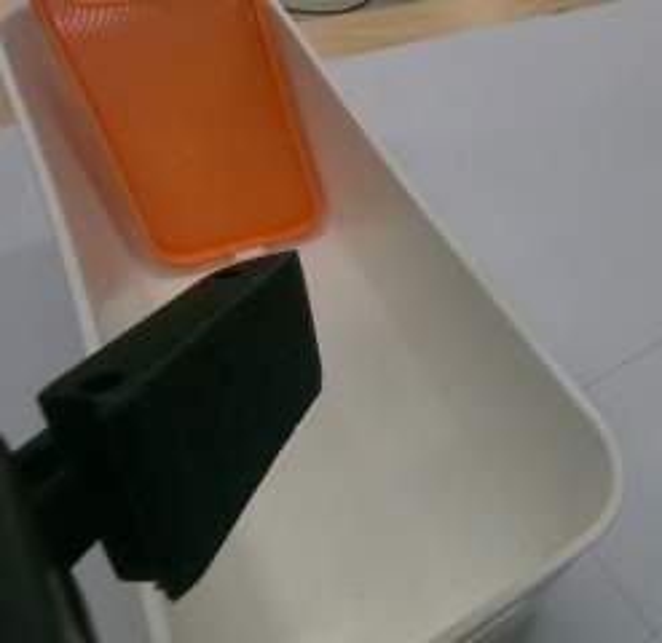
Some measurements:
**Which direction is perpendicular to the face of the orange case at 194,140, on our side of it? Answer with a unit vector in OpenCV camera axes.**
x=0.18, y=0.36, z=-0.92

